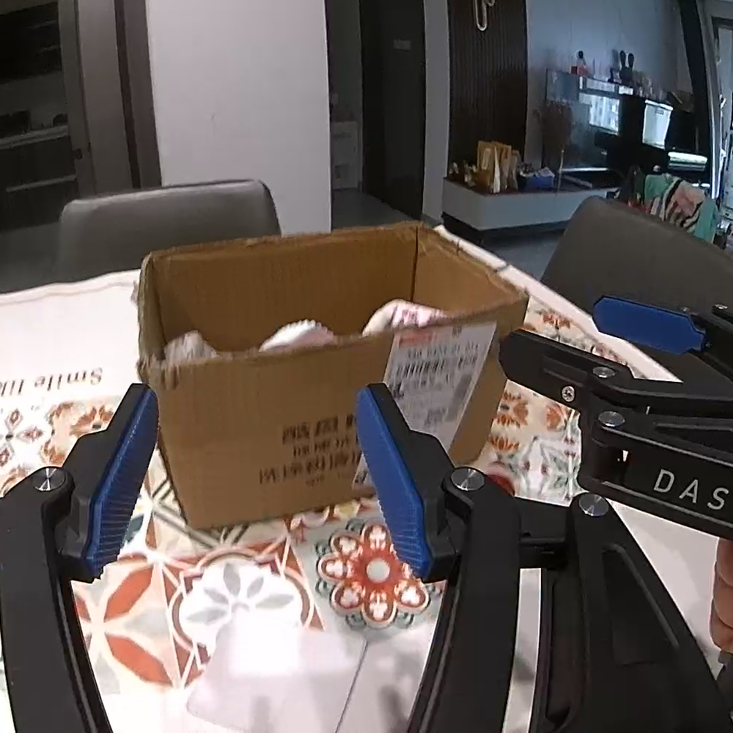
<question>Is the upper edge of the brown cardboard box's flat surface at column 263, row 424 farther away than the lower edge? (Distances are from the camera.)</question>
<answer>no</answer>
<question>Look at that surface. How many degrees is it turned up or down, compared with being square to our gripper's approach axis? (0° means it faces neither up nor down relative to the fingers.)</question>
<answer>down by 11°</answer>
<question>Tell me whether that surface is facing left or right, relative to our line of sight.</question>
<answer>right</answer>
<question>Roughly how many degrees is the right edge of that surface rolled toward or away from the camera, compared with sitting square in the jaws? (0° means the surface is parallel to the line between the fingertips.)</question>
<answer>away by 11°</answer>
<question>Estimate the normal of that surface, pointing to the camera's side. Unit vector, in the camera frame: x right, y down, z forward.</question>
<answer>[0.39, 0.59, -0.71]</answer>
